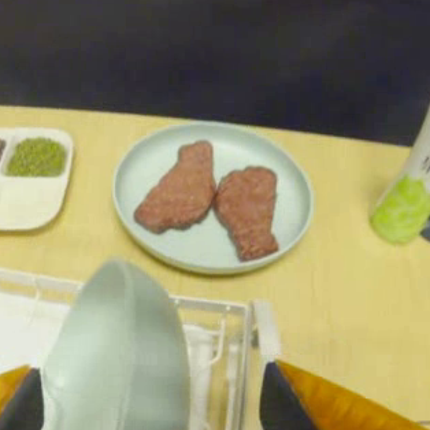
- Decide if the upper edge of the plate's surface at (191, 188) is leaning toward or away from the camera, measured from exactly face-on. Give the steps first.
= Normal (right, down, forward): [0.10, -0.64, -0.76]
Result: away from the camera
